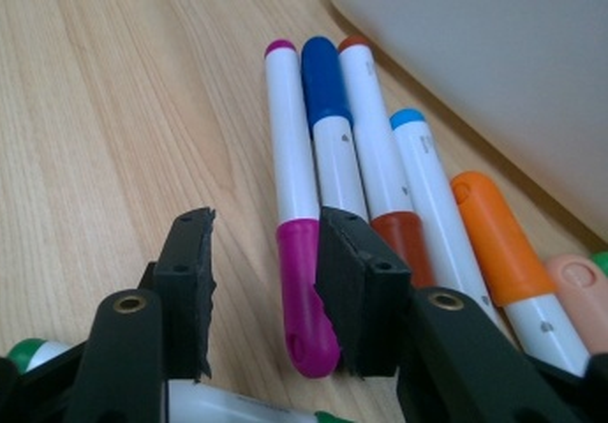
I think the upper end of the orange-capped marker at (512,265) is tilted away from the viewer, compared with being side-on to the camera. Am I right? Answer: Yep.
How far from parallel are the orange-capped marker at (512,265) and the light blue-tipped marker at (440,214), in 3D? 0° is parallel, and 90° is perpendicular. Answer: 5°.
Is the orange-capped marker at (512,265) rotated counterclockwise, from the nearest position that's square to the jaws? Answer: Yep.
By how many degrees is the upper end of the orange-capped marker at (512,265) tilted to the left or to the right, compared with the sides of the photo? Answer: Left by 25°.
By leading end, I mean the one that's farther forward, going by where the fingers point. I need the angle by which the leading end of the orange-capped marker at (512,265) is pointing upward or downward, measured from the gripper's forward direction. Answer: Up by 49°.
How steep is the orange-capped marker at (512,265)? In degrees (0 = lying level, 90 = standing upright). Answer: 2°.
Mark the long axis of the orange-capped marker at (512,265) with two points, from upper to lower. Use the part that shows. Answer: (468,171) and (564,378)
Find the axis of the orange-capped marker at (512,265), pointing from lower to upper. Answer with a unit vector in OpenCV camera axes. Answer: [-0.22, -0.90, 0.37]
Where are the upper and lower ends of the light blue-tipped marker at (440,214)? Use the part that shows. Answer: (402,109) and (480,329)
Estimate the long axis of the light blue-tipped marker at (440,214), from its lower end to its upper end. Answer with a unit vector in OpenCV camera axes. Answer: [-0.16, -0.89, 0.43]
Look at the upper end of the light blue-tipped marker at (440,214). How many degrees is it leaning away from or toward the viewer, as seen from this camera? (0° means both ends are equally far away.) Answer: Away by 22°.
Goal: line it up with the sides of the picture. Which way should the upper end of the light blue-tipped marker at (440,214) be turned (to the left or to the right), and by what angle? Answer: Turn it right by 19°.
